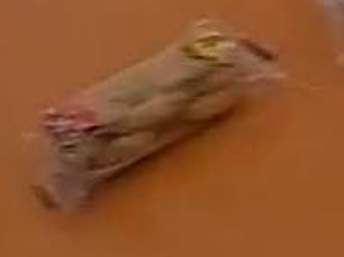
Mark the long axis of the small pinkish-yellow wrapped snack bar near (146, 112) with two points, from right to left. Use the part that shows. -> (261, 41) and (30, 180)
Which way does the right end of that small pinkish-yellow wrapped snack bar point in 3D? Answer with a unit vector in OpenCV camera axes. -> (0.82, -0.52, 0.22)
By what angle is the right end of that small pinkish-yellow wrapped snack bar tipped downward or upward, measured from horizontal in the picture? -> 31 degrees upward.
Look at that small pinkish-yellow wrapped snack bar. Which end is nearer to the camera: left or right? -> The left end.
